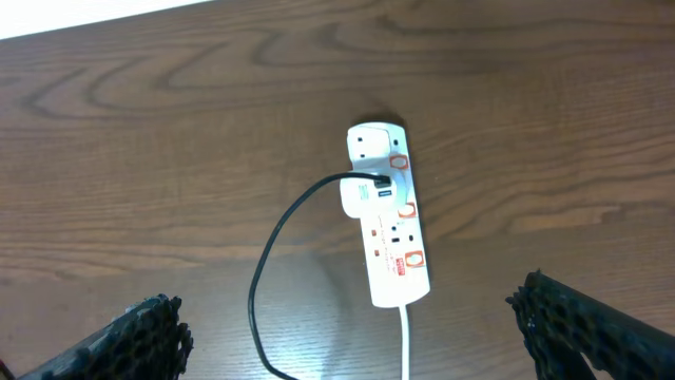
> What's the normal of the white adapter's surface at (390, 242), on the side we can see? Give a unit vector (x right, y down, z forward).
[-0.08, -0.06, -1.00]
